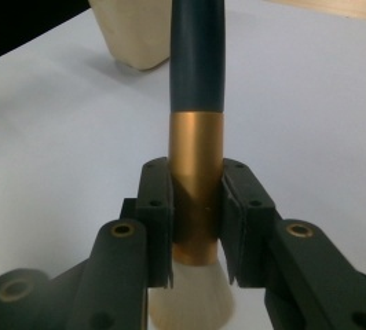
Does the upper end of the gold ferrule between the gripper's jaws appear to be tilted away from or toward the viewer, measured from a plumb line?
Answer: away
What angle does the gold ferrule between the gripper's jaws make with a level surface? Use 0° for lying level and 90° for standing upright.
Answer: 50 degrees
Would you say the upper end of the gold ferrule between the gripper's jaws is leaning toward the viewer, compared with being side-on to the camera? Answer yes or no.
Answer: yes
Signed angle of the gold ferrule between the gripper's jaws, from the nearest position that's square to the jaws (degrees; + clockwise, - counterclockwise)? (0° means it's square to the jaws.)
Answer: -2
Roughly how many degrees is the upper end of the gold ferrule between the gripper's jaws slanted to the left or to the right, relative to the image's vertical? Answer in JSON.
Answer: {"direction": "none", "degrees": 0}
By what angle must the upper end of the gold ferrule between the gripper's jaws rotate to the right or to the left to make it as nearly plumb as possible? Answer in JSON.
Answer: {"turn": "left", "degrees": 18}
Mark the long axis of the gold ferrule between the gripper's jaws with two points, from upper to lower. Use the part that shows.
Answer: (196,111) and (197,264)
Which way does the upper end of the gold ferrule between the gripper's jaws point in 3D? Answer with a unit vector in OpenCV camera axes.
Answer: x=-0.02, y=-0.98, z=-0.19
